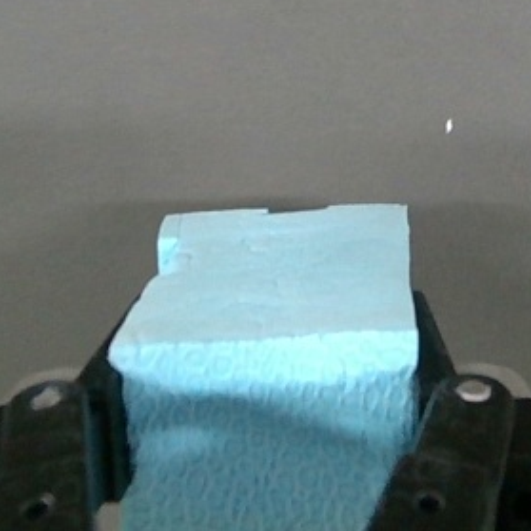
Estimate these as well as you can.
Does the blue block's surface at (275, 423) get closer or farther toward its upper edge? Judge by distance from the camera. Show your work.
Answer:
Normal (right, down, forward): (-0.03, 0.31, -0.95)
Result: Closer
